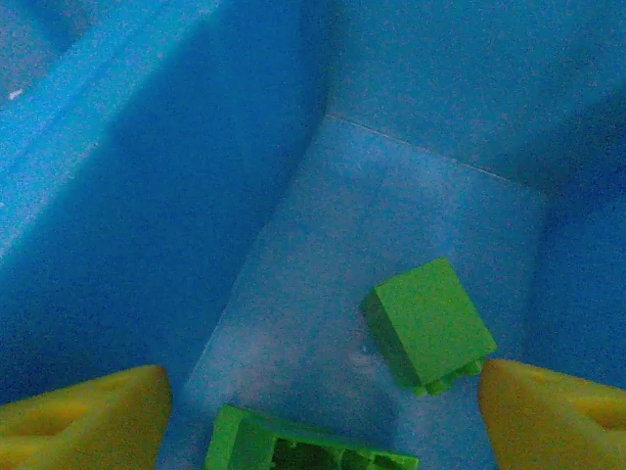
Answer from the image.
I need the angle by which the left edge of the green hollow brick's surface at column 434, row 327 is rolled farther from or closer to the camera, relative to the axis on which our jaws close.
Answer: 3 deg closer
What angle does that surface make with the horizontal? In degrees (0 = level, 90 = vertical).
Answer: 2 deg
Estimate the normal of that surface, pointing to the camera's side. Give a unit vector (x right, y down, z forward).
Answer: x=0.04, y=-0.38, z=-0.92
